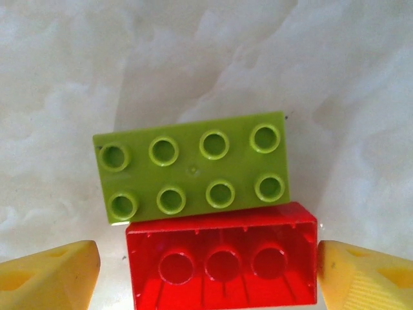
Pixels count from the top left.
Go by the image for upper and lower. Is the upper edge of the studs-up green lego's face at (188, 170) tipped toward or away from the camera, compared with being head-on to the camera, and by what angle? 10 degrees toward the camera
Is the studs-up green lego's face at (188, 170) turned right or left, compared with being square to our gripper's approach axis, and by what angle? 0 degrees
